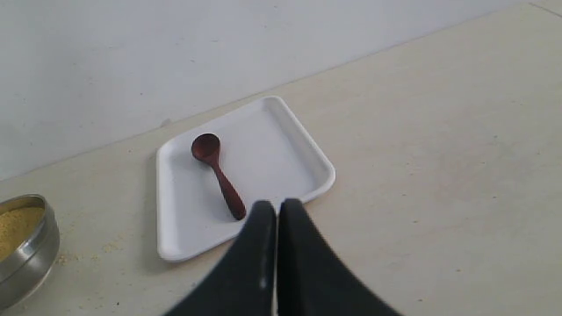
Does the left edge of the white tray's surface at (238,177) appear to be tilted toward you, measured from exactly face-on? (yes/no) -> no
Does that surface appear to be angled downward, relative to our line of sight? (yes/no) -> no
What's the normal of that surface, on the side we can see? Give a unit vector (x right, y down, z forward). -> [-0.32, -0.78, -0.54]
